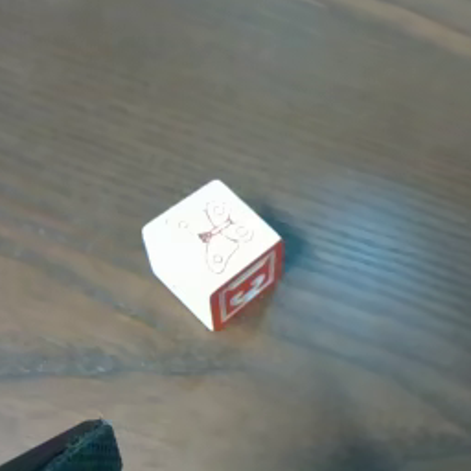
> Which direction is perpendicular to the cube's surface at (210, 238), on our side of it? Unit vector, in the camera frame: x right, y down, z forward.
[-0.05, -0.50, -0.86]
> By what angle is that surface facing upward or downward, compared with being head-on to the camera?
upward by 30 deg
